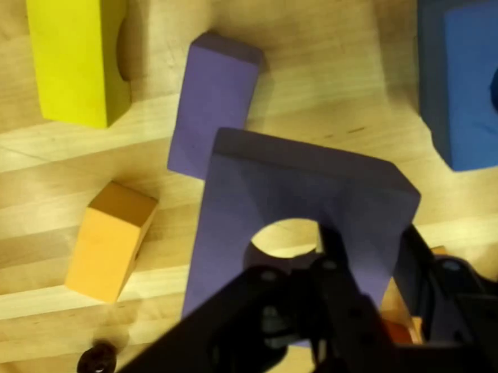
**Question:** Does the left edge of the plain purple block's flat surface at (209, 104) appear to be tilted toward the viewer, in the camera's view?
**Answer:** no

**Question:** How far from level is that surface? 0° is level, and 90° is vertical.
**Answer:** 2°

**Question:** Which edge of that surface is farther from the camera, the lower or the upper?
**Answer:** lower

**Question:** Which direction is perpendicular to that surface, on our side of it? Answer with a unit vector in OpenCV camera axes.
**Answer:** x=-0.09, y=0.49, z=-0.87

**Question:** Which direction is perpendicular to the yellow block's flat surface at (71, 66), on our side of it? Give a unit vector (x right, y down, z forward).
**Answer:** x=-0.13, y=0.48, z=-0.86

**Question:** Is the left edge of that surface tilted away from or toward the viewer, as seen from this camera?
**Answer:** away

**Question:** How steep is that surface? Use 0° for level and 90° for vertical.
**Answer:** 1°

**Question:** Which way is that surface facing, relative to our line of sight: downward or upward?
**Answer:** down

